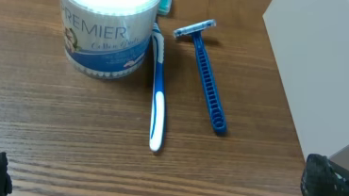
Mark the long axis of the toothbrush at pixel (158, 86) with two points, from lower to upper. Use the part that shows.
(158, 152) and (158, 23)
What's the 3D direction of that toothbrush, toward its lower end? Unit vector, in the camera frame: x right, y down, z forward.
[0.03, 0.86, -0.51]
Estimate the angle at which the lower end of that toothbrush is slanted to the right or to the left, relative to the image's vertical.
0°
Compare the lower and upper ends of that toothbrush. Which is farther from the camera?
the upper end
